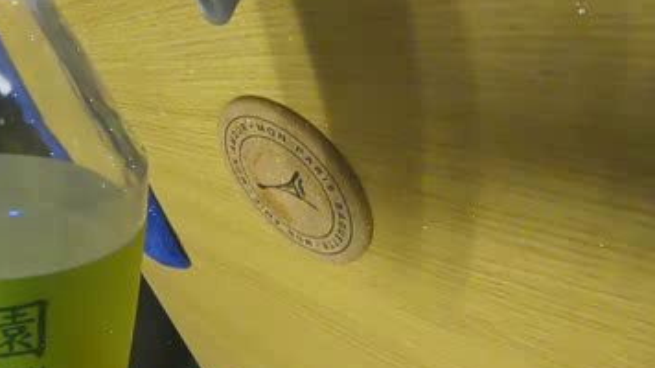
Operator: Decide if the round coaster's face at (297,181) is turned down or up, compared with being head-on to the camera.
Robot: down
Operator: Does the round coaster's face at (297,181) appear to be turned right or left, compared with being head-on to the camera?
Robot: left
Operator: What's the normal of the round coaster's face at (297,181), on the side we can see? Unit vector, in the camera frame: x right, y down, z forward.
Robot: x=-0.64, y=0.60, z=-0.49
